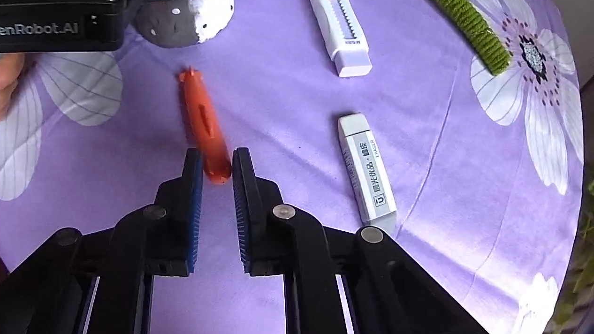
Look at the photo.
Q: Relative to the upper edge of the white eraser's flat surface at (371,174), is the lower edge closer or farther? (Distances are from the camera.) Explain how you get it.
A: Normal (right, down, forward): (0.15, -0.27, -0.95)
Result: closer
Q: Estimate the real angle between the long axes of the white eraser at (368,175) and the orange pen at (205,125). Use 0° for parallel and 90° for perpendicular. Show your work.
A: Ends: upper (347,114); lower (384,237)
Axis, lower to upper (right, down, forward): (-0.26, -0.94, 0.22)
Other ends: upper (187,68); lower (223,183)
Other axis, lower to upper: (-0.39, -0.90, 0.17)
Result: 9°
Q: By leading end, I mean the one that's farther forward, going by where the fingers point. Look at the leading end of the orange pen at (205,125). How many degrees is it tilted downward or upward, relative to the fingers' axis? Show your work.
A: Ends: upper (187,68); lower (223,183)
Axis, lower to upper (right, down, forward): (-0.39, -0.90, 0.17)
Fingers: (-0.25, -0.52, 0.81)
Result: 42° up
